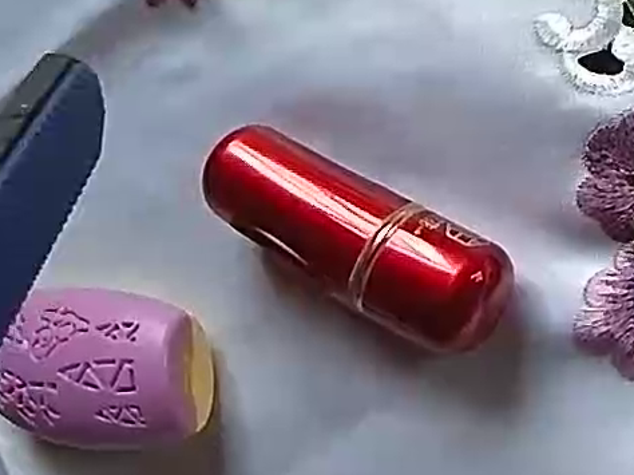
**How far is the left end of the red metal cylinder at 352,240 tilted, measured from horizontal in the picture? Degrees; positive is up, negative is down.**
31

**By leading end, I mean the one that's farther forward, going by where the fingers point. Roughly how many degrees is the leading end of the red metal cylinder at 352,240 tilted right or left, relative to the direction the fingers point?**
53° left

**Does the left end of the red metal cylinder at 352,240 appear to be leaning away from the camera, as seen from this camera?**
yes

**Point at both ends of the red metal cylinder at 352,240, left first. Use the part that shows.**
213,149 and 497,322

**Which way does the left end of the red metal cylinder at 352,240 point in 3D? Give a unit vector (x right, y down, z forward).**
[-0.73, -0.49, 0.47]

